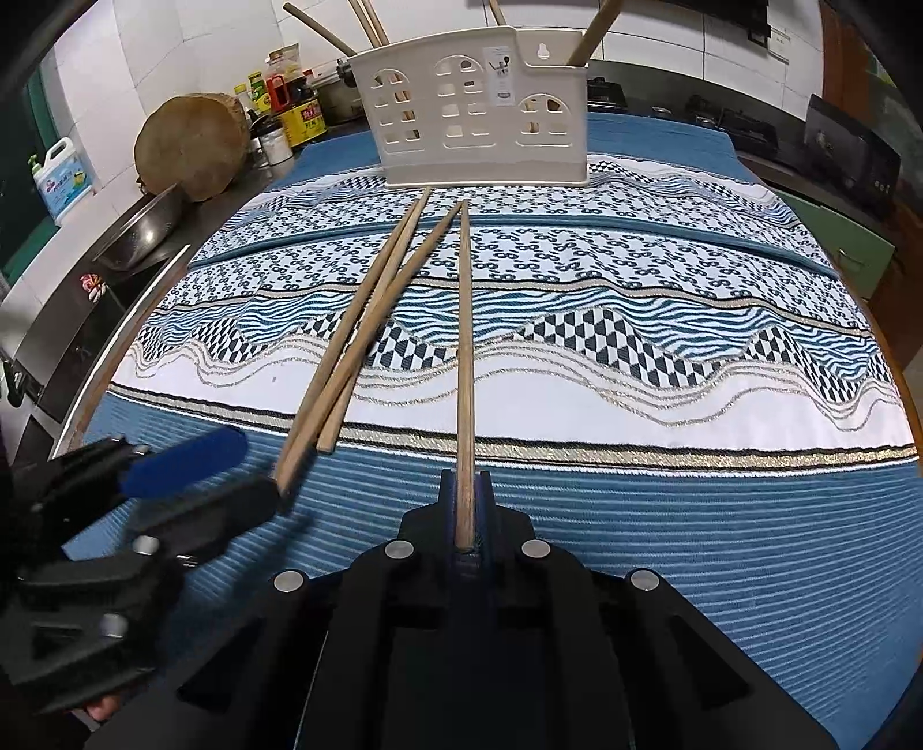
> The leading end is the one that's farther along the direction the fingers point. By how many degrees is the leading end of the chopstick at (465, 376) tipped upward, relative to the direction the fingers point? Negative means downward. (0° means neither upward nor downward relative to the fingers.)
40
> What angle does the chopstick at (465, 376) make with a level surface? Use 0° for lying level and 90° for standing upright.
2°
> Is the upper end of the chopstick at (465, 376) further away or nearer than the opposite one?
Further away
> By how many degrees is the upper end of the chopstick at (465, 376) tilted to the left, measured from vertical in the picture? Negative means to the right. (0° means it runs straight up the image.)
0
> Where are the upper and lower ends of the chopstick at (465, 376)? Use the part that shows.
(464, 201) and (465, 551)
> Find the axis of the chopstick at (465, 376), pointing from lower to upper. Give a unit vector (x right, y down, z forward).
(0.00, -0.79, 0.62)
